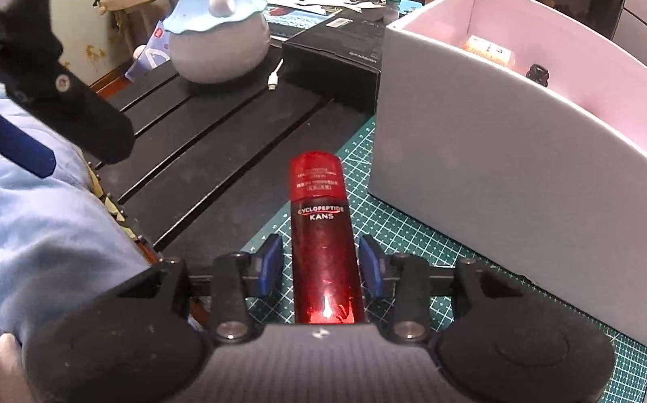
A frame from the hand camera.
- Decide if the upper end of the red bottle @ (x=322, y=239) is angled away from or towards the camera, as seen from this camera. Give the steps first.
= Ends: upper (x=314, y=151); lower (x=330, y=326)
Axis, lower to upper (right, down, forward): [-0.08, -0.83, 0.55]
Result: Away
